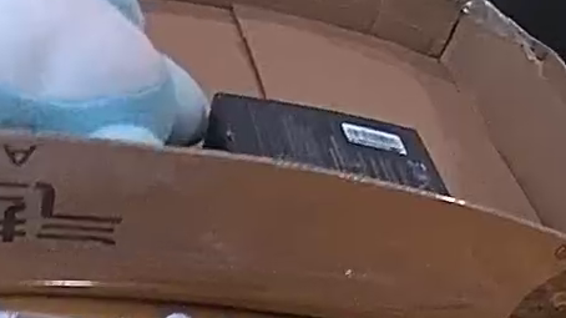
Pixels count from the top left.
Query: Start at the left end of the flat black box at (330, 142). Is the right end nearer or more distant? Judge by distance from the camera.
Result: more distant
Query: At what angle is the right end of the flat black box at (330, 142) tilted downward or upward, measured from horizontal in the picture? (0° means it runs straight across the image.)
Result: down by 13 deg
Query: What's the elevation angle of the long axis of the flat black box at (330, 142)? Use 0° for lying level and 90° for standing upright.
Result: 2 deg
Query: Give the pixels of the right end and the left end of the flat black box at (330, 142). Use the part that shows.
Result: (452, 175) and (205, 118)
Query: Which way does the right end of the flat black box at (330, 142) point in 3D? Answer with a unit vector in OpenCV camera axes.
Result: x=0.96, y=0.18, z=0.22
